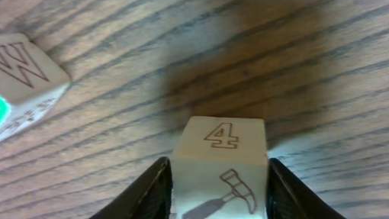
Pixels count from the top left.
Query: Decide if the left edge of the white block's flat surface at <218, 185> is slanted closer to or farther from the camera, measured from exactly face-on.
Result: Farther.
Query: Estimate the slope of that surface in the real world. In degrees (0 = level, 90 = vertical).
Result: 1°.
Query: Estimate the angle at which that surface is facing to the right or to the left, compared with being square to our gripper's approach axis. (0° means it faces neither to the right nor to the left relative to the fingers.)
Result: Left by 6°.
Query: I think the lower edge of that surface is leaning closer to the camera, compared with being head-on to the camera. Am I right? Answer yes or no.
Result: No.
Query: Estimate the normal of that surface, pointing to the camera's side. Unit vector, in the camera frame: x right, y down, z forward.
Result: (-0.20, 0.40, -0.90)
